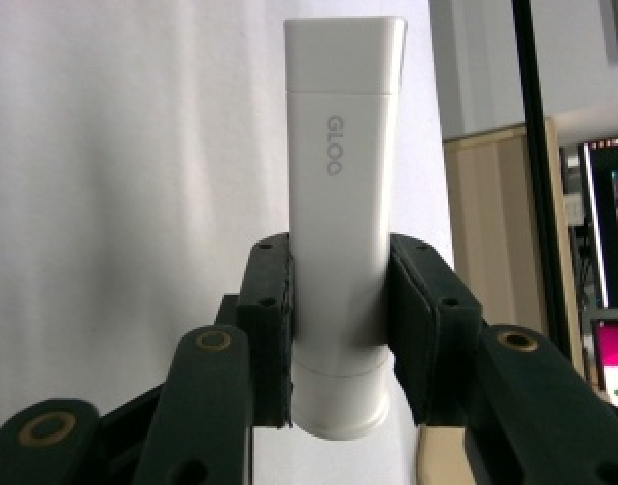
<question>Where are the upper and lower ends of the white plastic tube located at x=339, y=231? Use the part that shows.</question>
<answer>x=343, y=18 and x=334, y=438</answer>
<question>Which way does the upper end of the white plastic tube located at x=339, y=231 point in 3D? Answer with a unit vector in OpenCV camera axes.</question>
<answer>(0.00, -0.95, -0.32)</answer>
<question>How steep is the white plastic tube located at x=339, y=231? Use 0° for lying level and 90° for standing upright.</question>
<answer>15°</answer>
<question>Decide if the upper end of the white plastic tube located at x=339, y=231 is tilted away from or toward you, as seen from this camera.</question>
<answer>toward</answer>
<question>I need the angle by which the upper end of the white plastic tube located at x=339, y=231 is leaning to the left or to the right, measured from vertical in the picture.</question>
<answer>right by 1°</answer>
